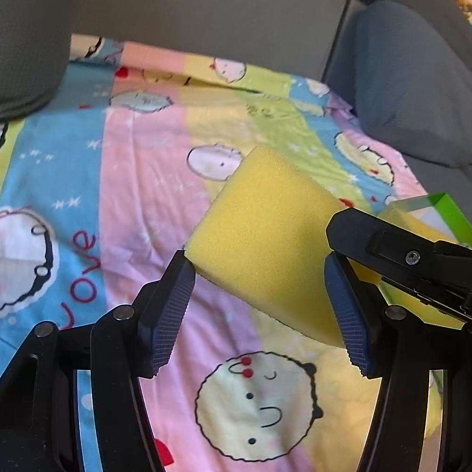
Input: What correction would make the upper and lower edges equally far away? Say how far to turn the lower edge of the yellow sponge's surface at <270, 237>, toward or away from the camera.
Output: Turn it 6 degrees away from the camera.
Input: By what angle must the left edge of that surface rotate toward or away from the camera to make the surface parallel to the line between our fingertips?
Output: Turn it 18 degrees away from the camera.
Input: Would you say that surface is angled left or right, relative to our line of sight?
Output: Right.
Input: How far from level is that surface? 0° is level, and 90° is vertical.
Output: 31 degrees.
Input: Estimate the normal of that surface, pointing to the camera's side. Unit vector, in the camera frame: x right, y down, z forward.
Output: [0.25, -0.10, -0.96]
